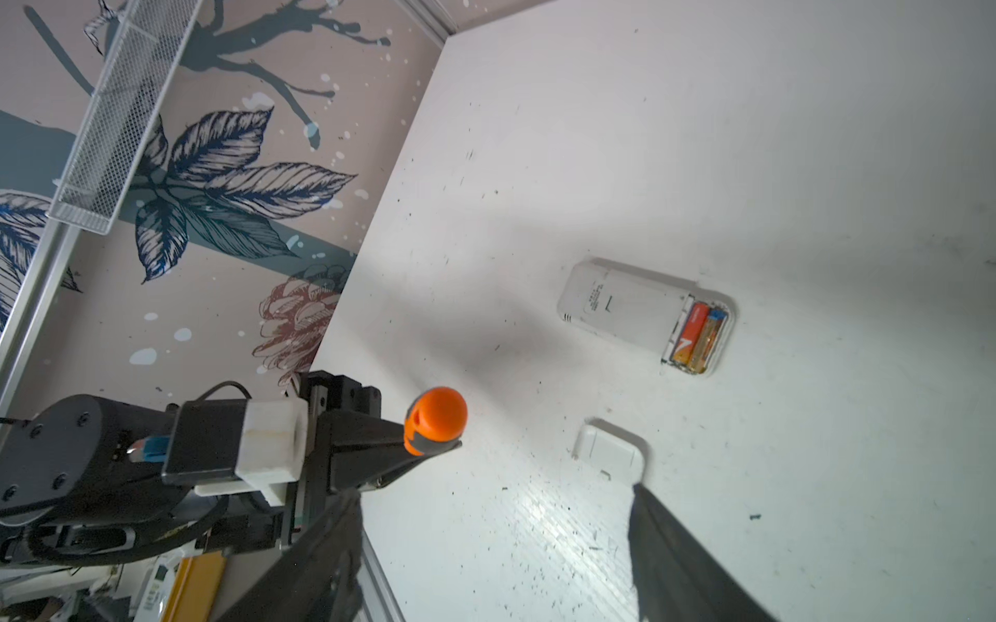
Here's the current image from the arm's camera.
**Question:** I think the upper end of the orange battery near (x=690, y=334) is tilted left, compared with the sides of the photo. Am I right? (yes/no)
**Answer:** No

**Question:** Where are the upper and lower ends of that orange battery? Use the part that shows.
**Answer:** (x=703, y=302) and (x=678, y=364)

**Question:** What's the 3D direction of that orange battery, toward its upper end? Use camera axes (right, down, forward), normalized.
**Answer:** [0.38, -0.92, -0.04]

